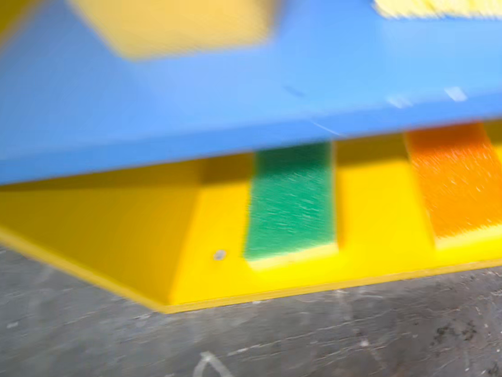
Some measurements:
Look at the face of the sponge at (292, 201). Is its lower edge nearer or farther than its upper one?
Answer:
nearer
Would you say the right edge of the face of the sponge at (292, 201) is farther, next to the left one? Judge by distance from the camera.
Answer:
nope
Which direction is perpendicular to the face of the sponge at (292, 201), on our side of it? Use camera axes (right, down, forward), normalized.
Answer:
[-0.45, -0.61, -0.65]
